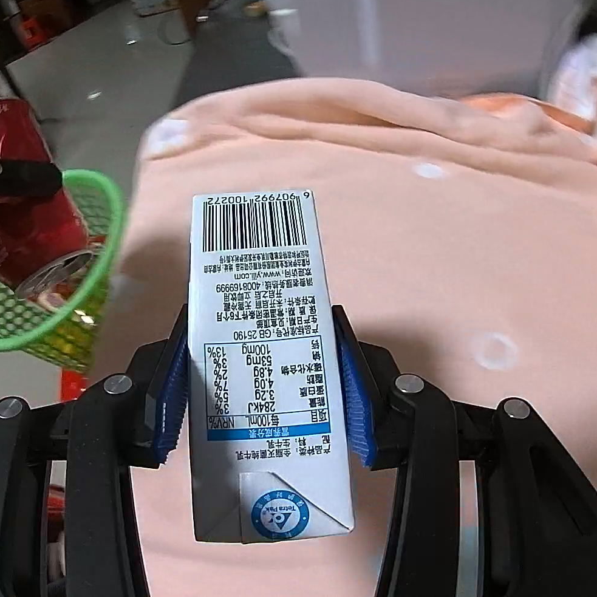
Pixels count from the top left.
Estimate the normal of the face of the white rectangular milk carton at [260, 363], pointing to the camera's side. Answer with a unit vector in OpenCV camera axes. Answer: x=0.06, y=-0.37, z=-0.93
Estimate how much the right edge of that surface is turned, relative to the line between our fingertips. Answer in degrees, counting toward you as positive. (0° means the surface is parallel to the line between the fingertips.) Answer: 2
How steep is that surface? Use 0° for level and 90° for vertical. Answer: 13°
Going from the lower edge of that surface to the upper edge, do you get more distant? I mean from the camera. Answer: yep
